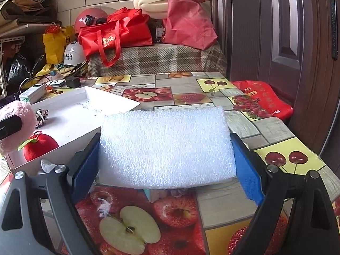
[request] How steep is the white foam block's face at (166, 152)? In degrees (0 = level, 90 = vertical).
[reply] 38 deg
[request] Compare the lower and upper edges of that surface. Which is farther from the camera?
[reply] Upper
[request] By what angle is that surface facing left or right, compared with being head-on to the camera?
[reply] 1 deg left
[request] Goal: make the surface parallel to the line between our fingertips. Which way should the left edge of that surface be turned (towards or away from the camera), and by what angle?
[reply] Turn it 1 deg towards the camera
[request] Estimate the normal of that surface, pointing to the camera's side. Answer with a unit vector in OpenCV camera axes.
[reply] (0.01, -0.32, -0.95)
